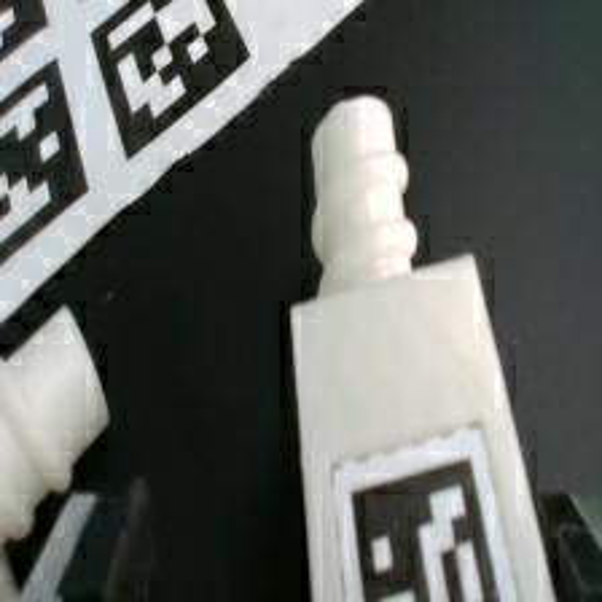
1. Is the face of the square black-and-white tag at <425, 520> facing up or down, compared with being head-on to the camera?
up
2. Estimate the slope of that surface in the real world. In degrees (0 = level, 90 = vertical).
2°
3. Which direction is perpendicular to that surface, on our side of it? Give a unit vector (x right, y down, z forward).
[-0.11, -0.49, -0.86]
